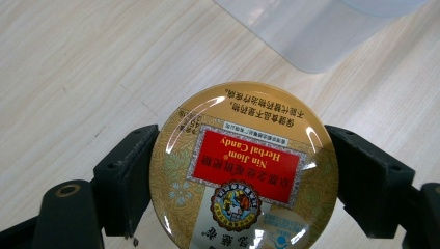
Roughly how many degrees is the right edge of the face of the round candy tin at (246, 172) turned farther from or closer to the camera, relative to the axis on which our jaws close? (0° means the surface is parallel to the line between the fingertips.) 0 deg
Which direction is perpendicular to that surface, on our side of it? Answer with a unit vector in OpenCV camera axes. x=-0.01, y=-0.10, z=-0.99
